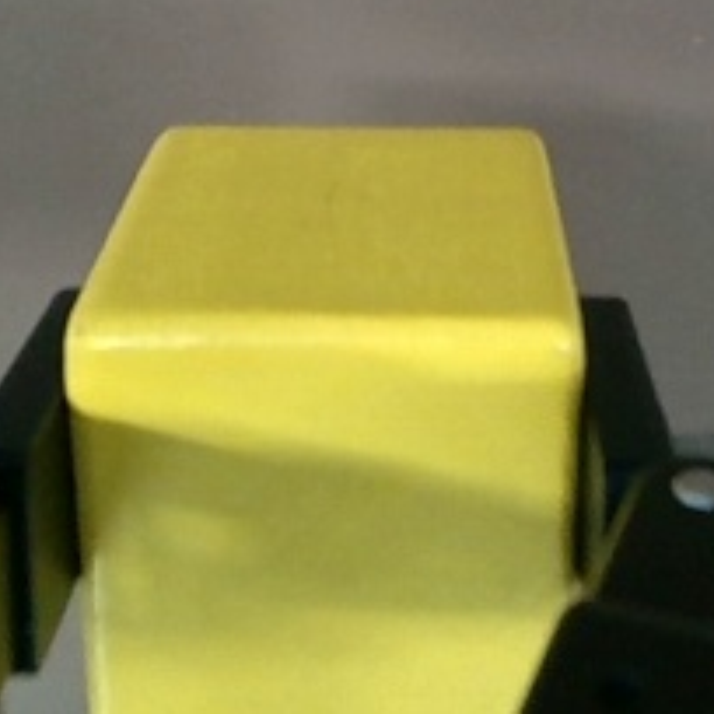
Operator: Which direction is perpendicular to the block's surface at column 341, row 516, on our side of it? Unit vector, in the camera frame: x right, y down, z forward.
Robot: x=-0.07, y=0.48, z=-0.87
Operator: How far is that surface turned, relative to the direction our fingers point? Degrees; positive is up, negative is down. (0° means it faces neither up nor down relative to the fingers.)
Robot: -3
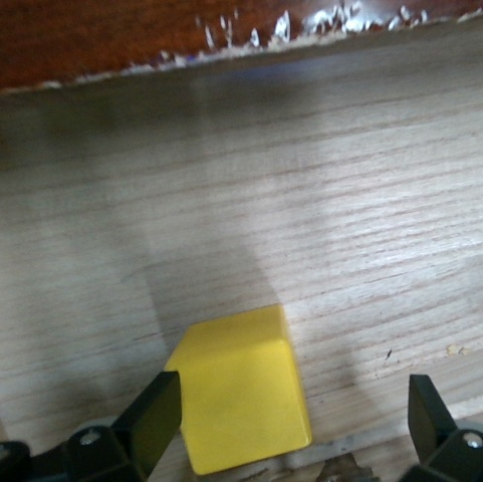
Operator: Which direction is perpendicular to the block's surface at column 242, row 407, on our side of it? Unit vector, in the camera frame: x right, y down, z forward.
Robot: x=-0.09, y=0.08, z=-0.99
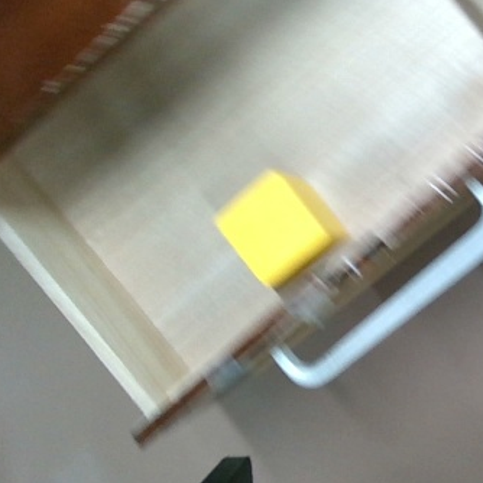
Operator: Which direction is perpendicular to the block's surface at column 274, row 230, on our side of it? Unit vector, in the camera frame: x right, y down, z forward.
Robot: x=-0.46, y=-0.03, z=-0.89
